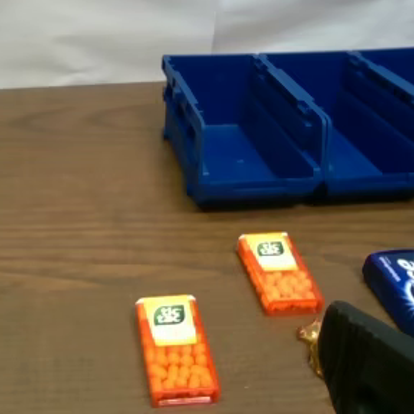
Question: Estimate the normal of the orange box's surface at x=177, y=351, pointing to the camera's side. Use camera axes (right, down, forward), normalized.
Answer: x=0.13, y=-0.75, z=-0.65

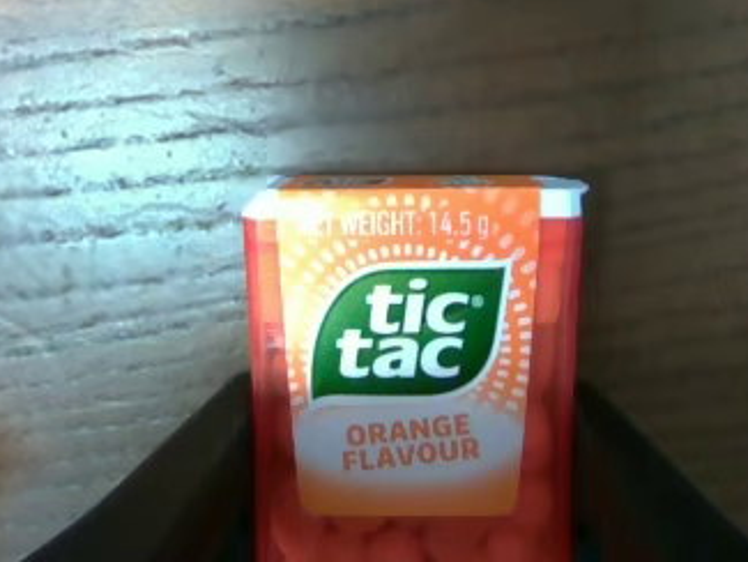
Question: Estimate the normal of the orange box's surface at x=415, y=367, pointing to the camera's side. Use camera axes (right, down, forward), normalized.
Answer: x=0.03, y=0.21, z=-0.98

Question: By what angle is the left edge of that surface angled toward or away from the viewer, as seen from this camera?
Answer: 5° toward.

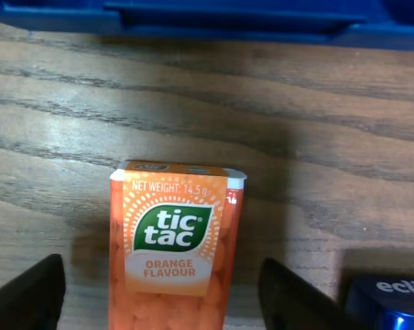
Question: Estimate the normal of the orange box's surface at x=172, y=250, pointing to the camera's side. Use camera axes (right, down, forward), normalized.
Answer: x=0.14, y=0.19, z=-0.97

